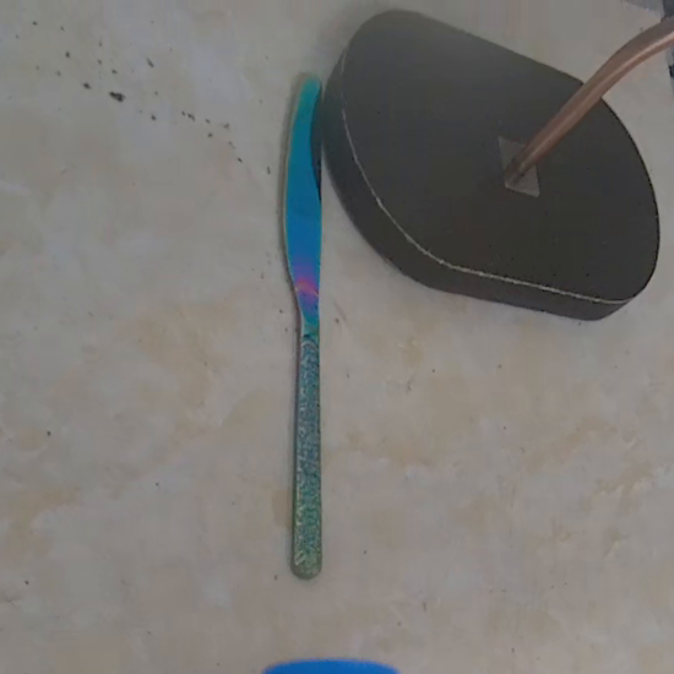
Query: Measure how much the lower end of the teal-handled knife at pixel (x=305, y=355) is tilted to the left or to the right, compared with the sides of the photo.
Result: 1 deg to the right
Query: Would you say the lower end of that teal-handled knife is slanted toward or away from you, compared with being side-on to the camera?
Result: toward me
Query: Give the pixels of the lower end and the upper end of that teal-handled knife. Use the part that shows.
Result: (x=308, y=579) and (x=302, y=76)
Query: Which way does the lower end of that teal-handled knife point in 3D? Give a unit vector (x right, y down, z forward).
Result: (0.03, 0.86, -0.51)
